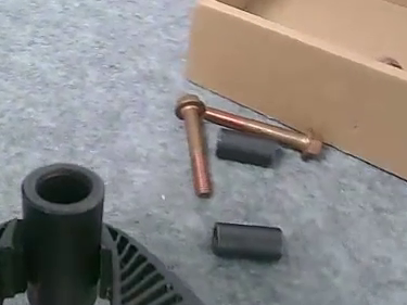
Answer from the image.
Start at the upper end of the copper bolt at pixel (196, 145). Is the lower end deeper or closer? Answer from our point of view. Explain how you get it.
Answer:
Ends: lower (205, 197); upper (188, 94)
Axis, upper to lower (right, down, forward): [0.14, 0.82, -0.55]
Result: closer
